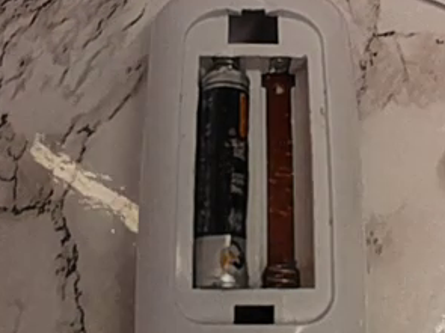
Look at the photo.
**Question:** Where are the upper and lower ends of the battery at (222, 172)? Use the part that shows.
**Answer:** (225, 58) and (219, 287)

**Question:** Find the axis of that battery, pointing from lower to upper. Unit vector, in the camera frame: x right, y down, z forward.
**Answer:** [0.02, -0.96, 0.29]

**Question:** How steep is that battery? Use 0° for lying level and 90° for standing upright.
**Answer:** 2°.

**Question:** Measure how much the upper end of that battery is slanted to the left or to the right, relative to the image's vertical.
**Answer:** Right by 1°.

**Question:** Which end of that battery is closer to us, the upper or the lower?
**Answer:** Lower.

